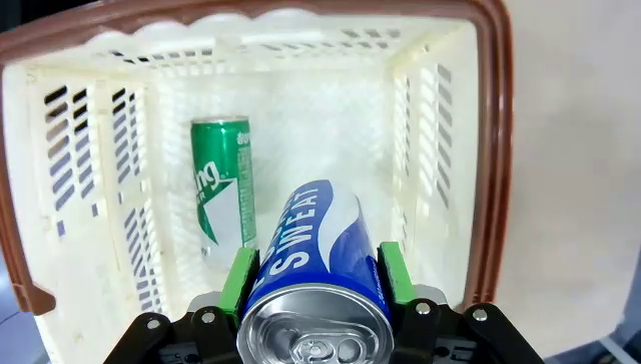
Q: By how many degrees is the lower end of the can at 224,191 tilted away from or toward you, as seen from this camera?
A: away by 17°
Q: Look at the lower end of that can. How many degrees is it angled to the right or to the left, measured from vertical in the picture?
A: right by 4°
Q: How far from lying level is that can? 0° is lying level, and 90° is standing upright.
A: 3°
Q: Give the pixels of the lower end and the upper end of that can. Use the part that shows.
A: 230,266 and 219,116
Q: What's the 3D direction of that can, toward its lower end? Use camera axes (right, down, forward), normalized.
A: x=0.00, y=0.97, z=0.26
